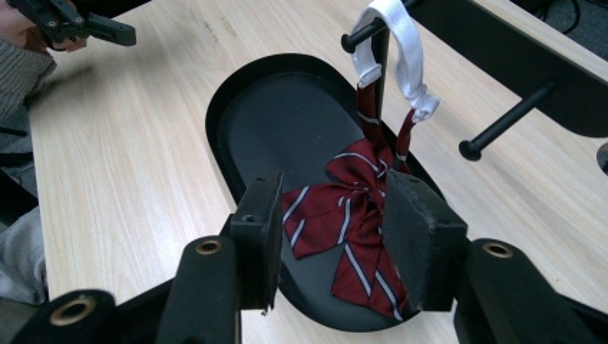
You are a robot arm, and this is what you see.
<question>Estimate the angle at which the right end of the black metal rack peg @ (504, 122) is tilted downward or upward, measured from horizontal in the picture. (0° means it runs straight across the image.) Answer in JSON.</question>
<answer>{"direction": "up", "degrees": 39}</answer>
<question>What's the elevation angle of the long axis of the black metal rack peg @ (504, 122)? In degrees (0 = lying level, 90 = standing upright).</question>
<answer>2 degrees</answer>
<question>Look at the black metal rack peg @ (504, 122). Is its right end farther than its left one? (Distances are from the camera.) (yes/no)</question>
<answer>yes</answer>
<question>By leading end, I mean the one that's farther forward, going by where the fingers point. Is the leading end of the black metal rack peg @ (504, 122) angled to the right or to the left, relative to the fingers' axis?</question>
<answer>right</answer>
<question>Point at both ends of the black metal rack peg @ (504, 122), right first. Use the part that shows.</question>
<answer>(554, 83) and (463, 156)</answer>
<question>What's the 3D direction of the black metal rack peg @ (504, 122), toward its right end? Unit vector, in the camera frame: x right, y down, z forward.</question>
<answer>(0.80, -0.58, 0.15)</answer>
